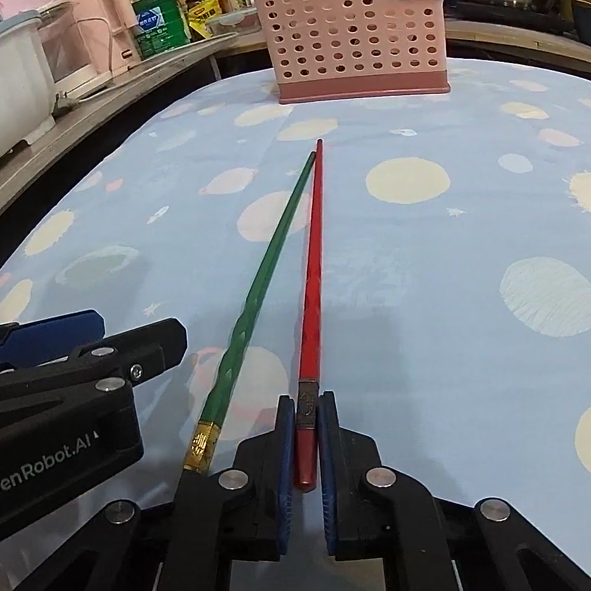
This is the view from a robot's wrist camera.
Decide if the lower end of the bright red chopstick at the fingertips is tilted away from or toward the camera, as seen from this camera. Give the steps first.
Ends: lower (303,491); upper (319,139)
Axis, upper to lower (right, down, forward): x=-0.06, y=0.73, z=-0.68
Result: Toward the camera.

